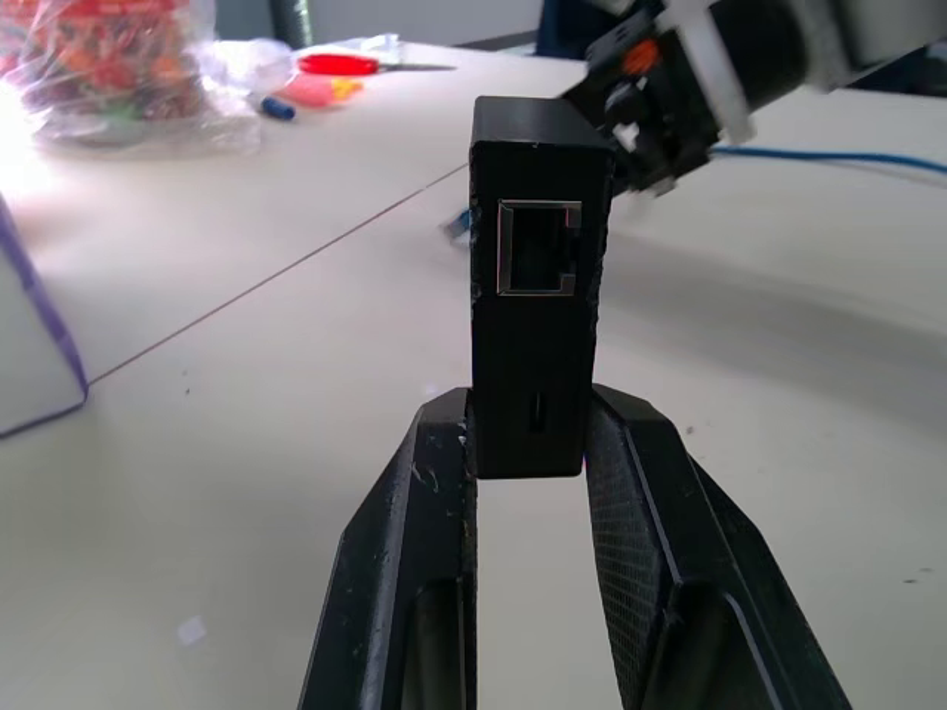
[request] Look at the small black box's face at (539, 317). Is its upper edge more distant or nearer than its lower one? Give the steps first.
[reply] Normal (right, down, forward): x=0.02, y=0.31, z=-0.95
Result: nearer
